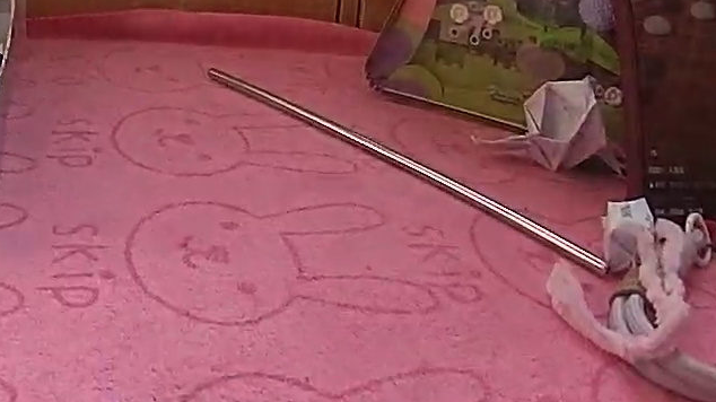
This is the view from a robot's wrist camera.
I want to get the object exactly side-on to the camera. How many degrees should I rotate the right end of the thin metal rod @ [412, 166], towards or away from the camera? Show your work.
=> Ends: right [608, 271]; left [208, 72]
Axis, left to right (right, down, forward): (0.74, 0.39, -0.55)
Result: Turn it 33° away from the camera.
